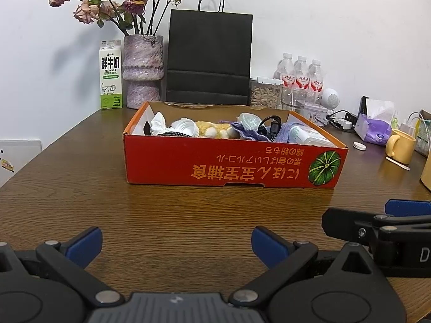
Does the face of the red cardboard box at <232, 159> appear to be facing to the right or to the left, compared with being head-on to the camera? right
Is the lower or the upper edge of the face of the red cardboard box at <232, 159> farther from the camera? lower
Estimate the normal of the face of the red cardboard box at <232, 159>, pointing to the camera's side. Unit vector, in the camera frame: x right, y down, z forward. x=0.13, y=0.49, z=-0.86
